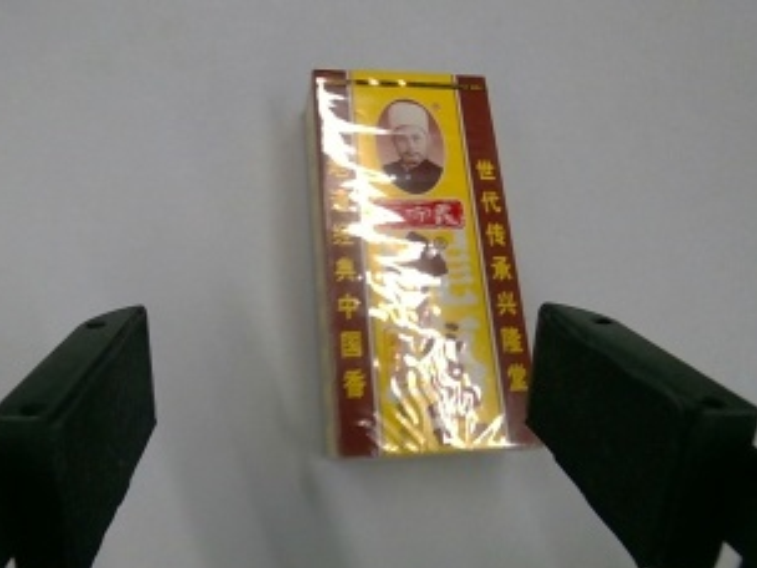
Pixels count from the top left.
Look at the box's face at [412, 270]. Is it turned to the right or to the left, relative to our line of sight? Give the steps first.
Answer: Normal (right, down, forward): (0.27, -0.28, -0.92)
Result: Right
